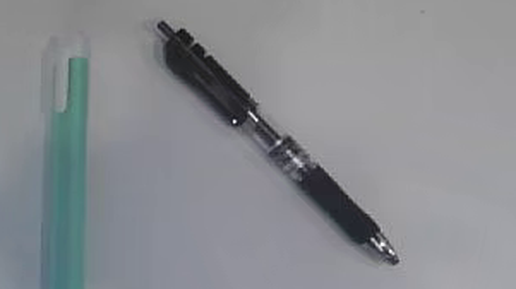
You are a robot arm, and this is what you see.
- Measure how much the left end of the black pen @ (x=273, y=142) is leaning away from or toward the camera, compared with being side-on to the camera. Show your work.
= Ends: left (x=155, y=27); right (x=398, y=263)
Axis, right to left (right, down, forward): (-0.70, -0.72, -0.04)
Result: toward by 3°
